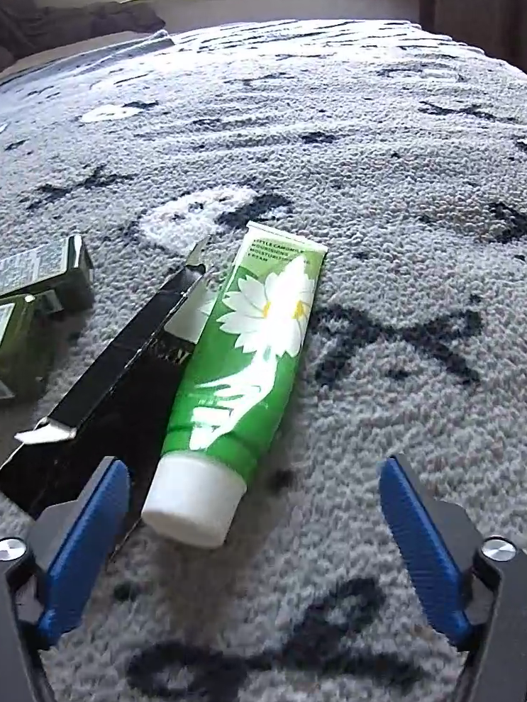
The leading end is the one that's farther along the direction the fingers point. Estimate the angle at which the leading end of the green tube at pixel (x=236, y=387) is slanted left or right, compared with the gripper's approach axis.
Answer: right by 17 degrees
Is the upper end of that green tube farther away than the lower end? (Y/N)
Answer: Y
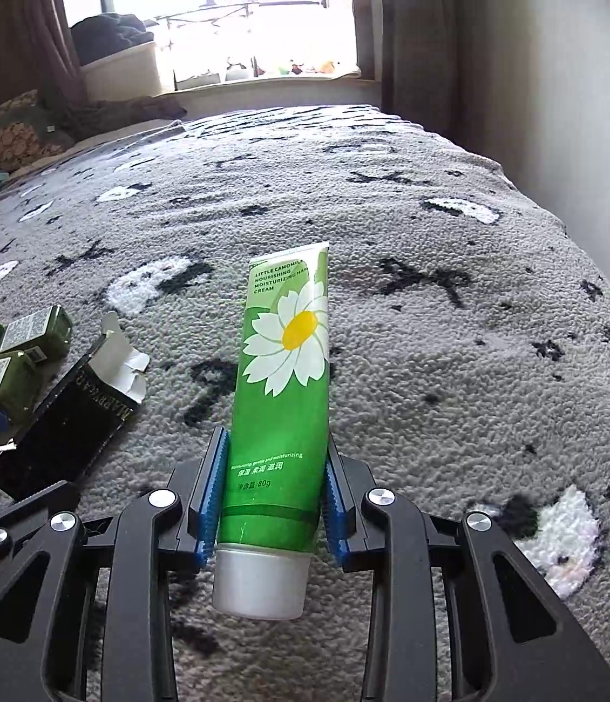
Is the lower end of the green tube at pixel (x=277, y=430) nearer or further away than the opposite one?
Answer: nearer
